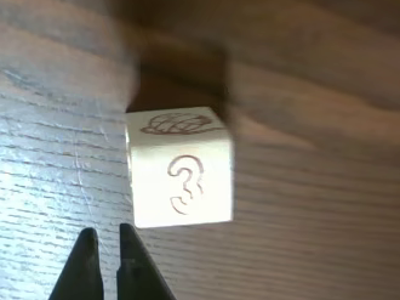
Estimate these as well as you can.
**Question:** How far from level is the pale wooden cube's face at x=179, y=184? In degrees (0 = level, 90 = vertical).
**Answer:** 5 degrees.

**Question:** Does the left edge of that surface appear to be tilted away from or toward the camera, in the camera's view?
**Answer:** Toward the camera.

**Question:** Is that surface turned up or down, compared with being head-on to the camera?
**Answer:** Down.

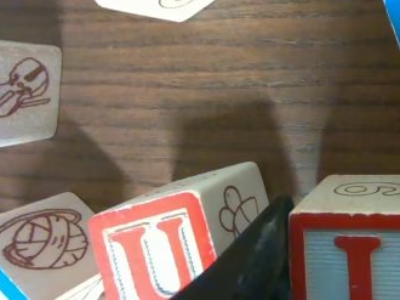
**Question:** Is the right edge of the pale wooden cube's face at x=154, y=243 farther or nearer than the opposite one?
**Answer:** Nearer.

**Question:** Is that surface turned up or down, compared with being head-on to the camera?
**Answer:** Down.

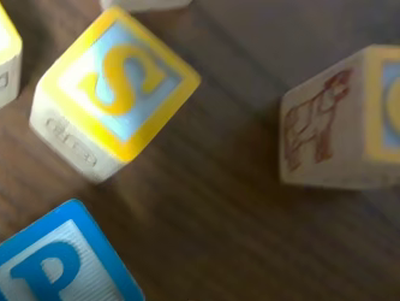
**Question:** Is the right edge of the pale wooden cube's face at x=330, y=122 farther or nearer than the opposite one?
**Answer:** Nearer.

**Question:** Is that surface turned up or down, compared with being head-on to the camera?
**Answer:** Up.

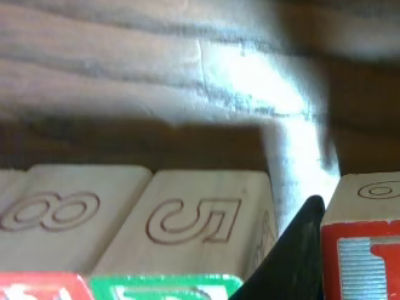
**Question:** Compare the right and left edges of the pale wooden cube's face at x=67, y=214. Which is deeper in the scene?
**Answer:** The left edge.

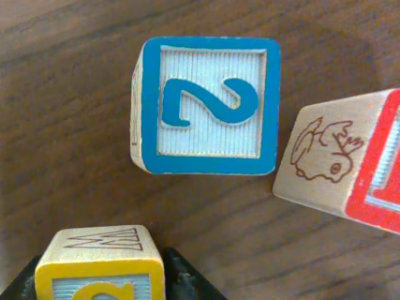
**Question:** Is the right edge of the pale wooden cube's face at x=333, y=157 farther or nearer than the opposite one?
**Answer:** Nearer.

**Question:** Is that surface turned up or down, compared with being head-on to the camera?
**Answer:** Up.

